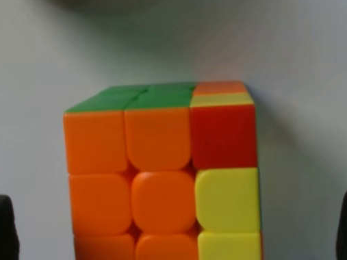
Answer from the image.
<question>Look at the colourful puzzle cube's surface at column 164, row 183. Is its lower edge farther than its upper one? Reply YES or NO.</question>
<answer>YES</answer>
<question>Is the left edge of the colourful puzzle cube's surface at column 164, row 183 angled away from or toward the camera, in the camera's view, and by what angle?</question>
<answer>6° away from the camera.</answer>
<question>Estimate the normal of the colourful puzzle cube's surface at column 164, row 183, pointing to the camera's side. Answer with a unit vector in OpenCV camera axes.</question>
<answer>[-0.08, 0.19, -0.98]</answer>
